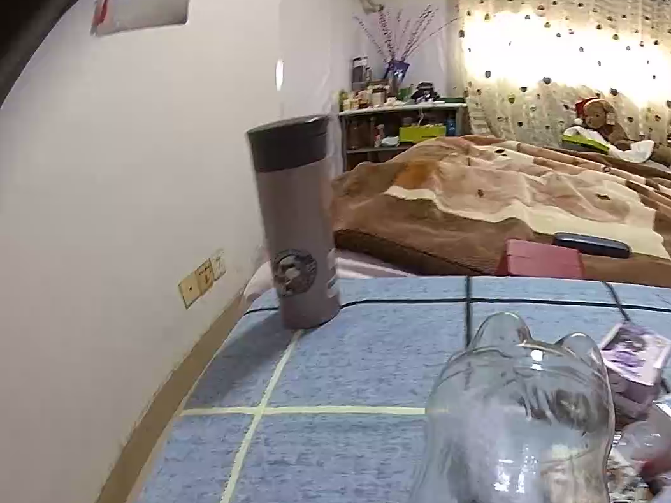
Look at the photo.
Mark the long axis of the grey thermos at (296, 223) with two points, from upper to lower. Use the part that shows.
(288, 119) and (314, 328)
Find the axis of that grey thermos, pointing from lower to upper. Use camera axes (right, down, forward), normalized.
[-0.14, -0.92, -0.36]
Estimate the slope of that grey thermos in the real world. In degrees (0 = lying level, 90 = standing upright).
88 degrees.
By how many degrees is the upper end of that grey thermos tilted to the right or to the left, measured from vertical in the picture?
Left by 7 degrees.
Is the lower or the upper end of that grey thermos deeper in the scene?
Lower.
